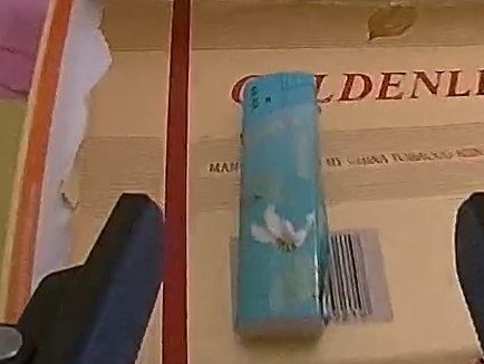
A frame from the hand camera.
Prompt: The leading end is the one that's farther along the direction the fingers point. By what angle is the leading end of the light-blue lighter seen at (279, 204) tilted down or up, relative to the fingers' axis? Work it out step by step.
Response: Ends: upper (279, 71); lower (281, 337)
Axis, lower to upper (right, down, forward): [0.03, -0.82, 0.58]
Fingers: [0.09, -0.47, 0.88]
Result: Up by 27°.

